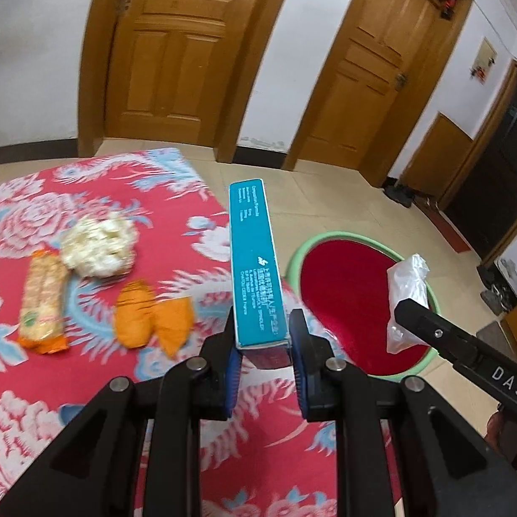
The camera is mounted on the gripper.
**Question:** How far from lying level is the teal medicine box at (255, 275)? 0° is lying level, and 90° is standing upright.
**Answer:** 7 degrees

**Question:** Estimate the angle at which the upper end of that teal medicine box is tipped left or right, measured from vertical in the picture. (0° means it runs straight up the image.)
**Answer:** 6 degrees left

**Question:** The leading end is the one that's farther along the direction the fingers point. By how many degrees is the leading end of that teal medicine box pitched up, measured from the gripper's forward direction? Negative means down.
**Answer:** 38

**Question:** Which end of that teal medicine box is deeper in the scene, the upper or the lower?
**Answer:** upper

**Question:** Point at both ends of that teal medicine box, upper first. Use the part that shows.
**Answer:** (245, 180) and (266, 370)

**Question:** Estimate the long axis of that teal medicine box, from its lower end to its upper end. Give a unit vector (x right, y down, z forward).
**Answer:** (-0.10, -0.82, 0.57)

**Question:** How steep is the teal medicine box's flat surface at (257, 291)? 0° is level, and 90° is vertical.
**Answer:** 27 degrees

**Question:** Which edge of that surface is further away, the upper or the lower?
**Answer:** upper

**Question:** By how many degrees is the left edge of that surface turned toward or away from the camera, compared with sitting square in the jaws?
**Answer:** 9 degrees away

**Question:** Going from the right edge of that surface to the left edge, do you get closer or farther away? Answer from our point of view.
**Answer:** farther away

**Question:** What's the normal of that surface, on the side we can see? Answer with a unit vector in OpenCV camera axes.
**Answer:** (-0.19, -0.54, -0.82)

